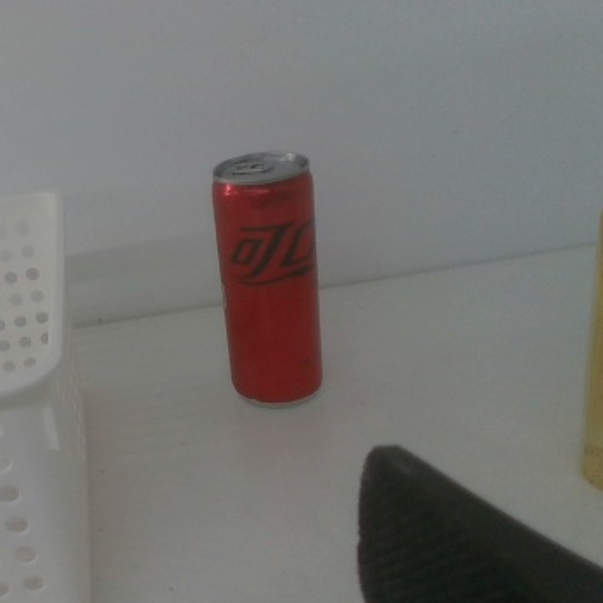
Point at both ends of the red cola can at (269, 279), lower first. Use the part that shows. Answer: (280, 405) and (259, 153)
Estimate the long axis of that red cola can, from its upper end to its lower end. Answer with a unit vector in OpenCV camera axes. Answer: [0.06, 0.88, 0.47]
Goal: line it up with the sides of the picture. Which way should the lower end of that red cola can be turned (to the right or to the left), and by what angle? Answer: turn it 5° left
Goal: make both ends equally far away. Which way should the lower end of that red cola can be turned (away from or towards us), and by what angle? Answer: turn it 27° towards us
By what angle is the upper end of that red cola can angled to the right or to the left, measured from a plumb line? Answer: 1° right
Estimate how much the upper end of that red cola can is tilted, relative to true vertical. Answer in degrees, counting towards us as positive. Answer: 3
